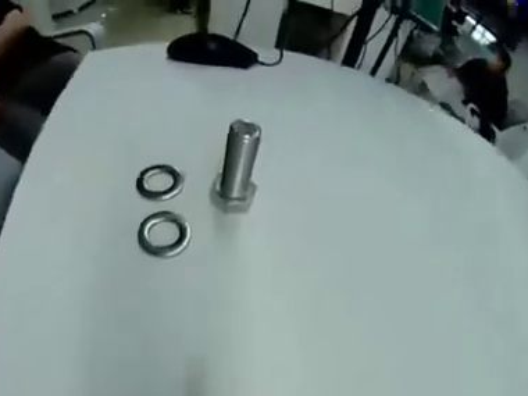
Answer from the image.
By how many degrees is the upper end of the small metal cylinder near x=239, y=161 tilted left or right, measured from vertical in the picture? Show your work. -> Ends: upper x=246, y=120; lower x=232, y=202
Result: right by 10 deg
